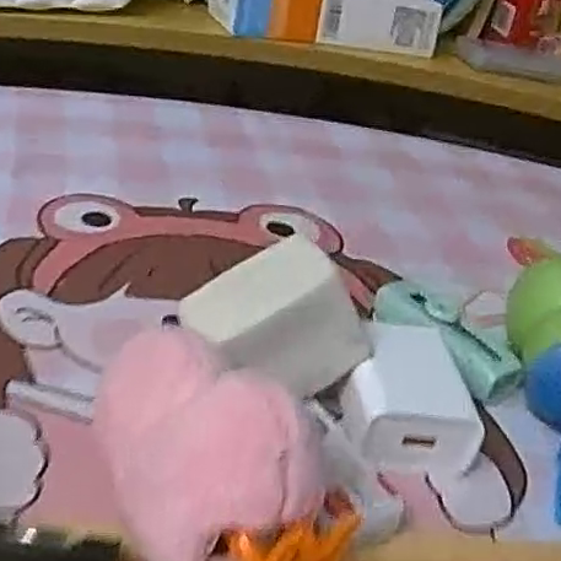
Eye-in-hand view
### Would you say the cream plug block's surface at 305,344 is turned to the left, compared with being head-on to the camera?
no

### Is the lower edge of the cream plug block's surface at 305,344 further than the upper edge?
yes

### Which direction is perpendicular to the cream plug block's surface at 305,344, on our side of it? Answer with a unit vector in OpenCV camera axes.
x=0.44, y=0.37, z=-0.82

